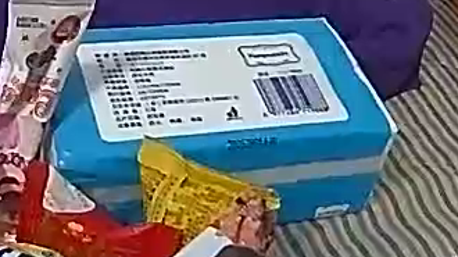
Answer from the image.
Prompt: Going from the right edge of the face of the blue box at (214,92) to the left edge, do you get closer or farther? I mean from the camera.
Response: Closer.

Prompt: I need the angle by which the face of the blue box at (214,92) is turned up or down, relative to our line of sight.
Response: 50 degrees up.

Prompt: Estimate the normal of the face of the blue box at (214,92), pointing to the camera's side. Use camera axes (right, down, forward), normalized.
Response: x=0.20, y=-0.72, z=-0.67

